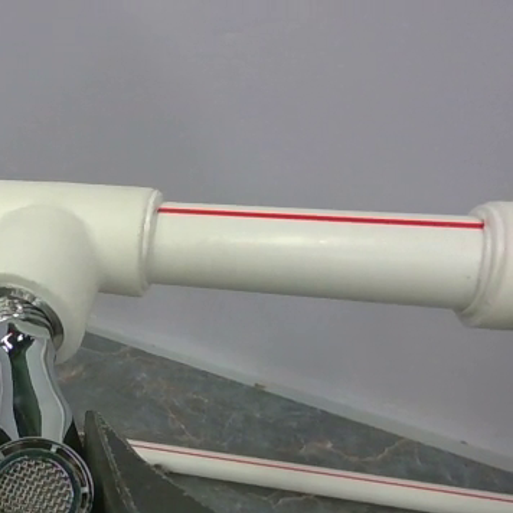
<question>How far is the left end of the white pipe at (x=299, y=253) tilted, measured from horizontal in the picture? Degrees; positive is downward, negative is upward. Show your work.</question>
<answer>Ends: left (x=150, y=245); right (x=481, y=263)
Result: -3</answer>
